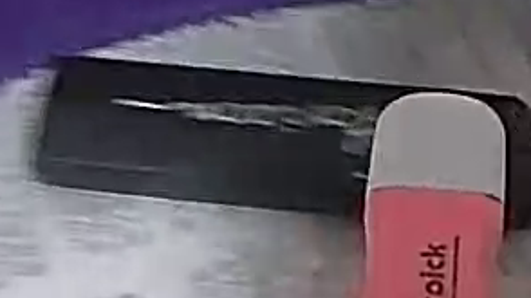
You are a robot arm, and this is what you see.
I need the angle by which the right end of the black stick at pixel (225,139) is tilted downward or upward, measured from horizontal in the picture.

Down by 7 degrees.

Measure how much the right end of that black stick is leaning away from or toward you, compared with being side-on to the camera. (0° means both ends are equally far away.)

Toward by 5 degrees.

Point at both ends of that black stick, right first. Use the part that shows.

(416,160) and (35,116)

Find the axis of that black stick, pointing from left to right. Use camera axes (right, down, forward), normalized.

(0.99, 0.11, -0.05)

